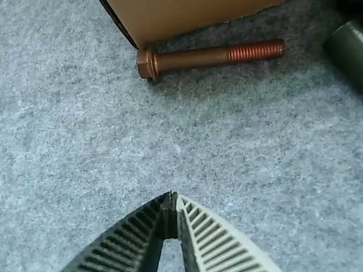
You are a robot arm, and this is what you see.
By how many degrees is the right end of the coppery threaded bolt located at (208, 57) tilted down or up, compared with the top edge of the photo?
7° up

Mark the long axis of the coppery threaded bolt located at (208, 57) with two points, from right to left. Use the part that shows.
(284, 47) and (137, 66)

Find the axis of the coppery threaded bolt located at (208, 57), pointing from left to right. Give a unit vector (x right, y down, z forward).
(0.99, -0.10, -0.11)

